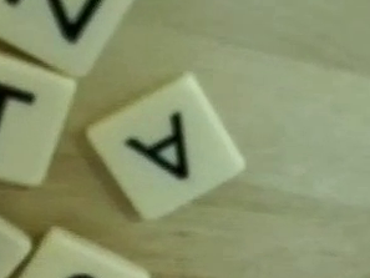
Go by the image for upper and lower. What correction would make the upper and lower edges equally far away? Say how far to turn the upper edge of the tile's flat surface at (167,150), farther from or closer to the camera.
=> turn it 21° farther from the camera
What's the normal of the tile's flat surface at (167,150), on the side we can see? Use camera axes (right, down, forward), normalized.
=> [0.12, 0.34, -0.93]
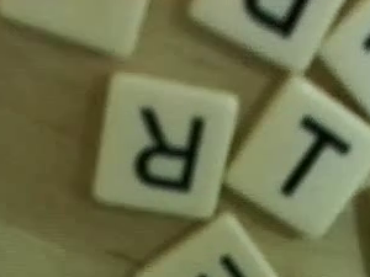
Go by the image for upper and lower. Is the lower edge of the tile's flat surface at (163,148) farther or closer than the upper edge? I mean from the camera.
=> farther
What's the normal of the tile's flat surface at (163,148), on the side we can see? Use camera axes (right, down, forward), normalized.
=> [0.13, 0.25, -0.96]
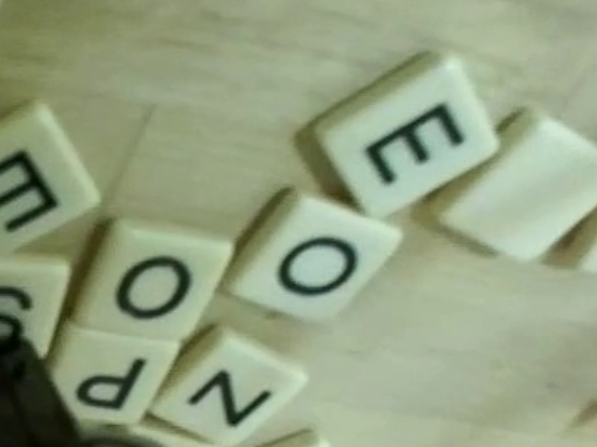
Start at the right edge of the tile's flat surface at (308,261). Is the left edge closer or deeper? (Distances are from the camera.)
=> closer
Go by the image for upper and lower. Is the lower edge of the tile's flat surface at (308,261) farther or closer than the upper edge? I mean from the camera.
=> farther
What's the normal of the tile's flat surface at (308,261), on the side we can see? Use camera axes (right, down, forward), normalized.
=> [0.36, 0.55, -0.76]
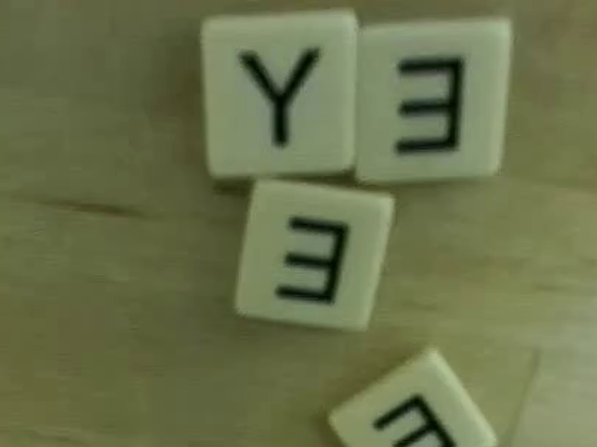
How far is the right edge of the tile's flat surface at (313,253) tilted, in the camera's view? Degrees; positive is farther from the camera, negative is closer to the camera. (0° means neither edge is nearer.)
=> 5
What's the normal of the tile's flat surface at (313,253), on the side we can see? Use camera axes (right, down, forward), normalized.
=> [0.07, 0.26, -0.96]
